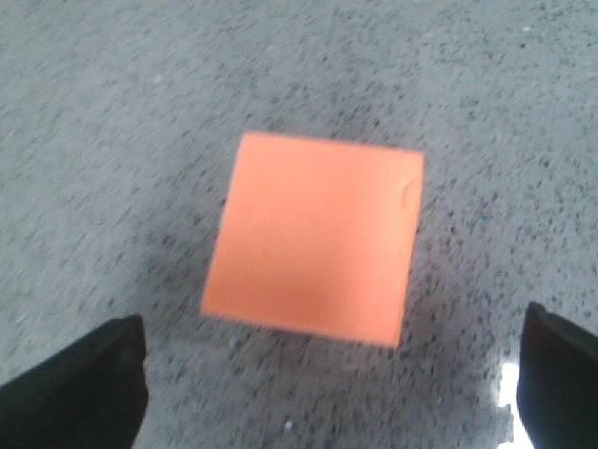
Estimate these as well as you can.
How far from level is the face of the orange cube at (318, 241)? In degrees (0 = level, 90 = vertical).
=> 0 deg
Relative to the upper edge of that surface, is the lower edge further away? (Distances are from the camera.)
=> No
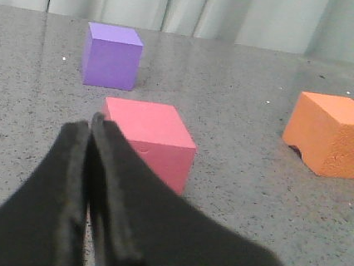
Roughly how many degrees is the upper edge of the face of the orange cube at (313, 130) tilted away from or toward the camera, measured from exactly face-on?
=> 3 deg away from the camera
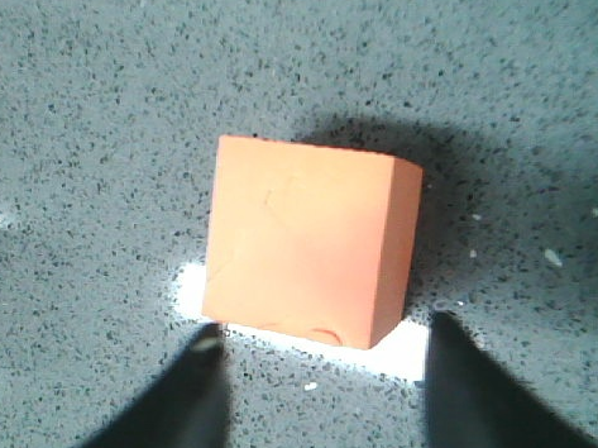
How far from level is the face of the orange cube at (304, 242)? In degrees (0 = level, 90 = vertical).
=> 1 deg
